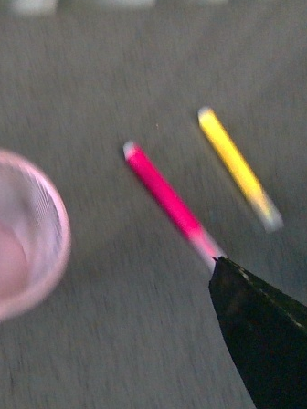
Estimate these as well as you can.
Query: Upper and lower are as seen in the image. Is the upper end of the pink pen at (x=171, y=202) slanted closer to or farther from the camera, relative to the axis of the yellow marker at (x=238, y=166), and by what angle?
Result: 10° closer to the camera
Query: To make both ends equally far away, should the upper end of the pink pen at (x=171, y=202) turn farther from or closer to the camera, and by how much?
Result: 0°
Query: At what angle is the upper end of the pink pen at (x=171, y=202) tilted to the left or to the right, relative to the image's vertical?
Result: 38° to the left
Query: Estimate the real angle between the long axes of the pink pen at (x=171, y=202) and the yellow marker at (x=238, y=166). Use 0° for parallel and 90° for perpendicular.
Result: 14°
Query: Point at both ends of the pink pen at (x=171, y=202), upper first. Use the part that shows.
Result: (x=125, y=144) and (x=221, y=267)
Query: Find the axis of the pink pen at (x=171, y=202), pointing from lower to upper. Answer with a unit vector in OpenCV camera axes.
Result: (-0.59, -0.81, 0.02)
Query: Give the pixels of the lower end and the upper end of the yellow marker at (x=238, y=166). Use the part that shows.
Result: (x=277, y=228) and (x=200, y=108)
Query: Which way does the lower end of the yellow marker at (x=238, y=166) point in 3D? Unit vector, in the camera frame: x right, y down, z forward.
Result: (0.44, 0.88, -0.19)
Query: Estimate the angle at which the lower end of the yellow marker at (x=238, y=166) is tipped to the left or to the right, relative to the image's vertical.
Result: 33° to the right
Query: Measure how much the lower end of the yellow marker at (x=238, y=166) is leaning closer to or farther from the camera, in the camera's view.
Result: 11° closer to the camera
